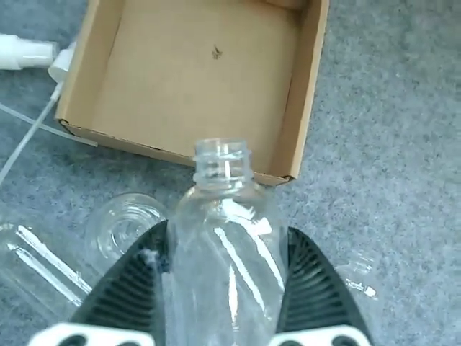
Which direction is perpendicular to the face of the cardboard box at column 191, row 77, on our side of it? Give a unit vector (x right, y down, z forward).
(0.14, -0.17, -0.98)
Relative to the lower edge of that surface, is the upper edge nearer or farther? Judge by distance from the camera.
Farther
